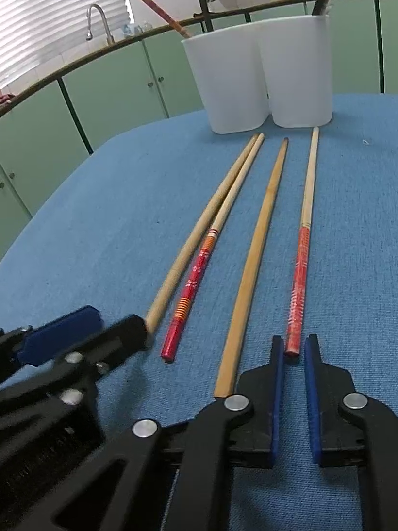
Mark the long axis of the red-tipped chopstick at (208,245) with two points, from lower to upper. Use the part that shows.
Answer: (163,360) and (263,134)
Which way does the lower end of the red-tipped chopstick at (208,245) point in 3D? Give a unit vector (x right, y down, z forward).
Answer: [-0.32, 0.75, -0.58]
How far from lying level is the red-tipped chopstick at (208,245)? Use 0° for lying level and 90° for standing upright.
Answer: 0 deg
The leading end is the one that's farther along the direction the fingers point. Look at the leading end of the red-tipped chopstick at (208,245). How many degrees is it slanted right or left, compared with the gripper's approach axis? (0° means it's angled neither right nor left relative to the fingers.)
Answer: 9 deg right
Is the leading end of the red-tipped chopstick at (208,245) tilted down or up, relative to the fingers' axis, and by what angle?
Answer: 34 deg up
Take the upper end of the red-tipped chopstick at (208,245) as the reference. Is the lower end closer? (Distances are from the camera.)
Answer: yes
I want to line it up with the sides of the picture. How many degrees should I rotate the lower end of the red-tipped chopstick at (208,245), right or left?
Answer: turn it 24 deg right
